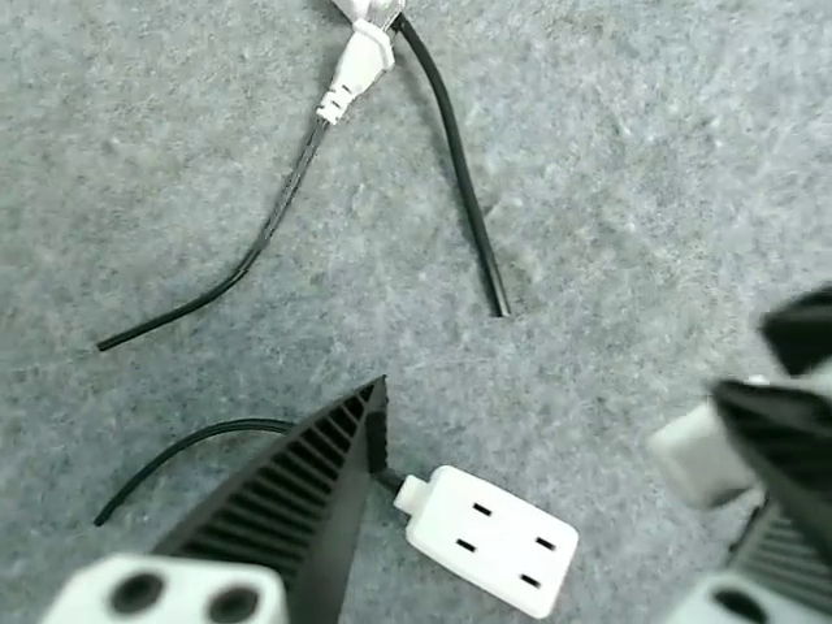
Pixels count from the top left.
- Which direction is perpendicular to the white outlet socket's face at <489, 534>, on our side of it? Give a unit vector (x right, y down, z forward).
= (-0.02, -0.33, -0.94)
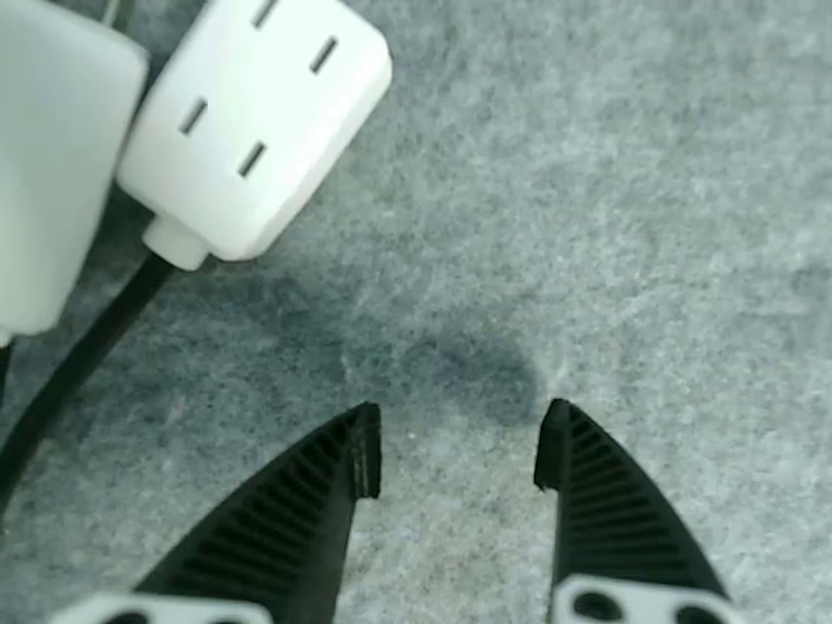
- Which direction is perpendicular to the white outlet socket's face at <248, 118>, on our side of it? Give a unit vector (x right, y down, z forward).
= (0.04, 0.18, -0.98)
